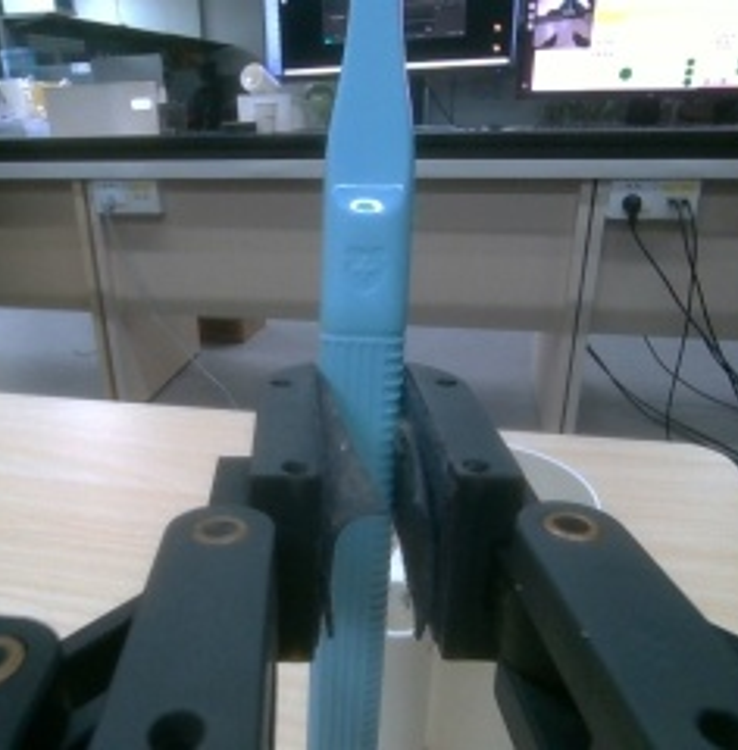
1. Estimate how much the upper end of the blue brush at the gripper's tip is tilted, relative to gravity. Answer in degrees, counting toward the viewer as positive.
-14
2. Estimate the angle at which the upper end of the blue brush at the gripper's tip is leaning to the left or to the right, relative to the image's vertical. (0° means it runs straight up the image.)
To the right by 1 degree
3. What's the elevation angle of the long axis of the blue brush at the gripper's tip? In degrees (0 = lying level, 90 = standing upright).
76 degrees
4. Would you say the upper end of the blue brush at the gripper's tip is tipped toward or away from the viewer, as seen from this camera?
Toward the viewer
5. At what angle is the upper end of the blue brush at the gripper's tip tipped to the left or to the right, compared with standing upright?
0 degrees
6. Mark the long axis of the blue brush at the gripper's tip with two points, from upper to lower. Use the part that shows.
(373, 1) and (363, 749)
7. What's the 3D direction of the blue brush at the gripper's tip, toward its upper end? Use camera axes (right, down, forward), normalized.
x=0.01, y=-0.99, z=-0.16
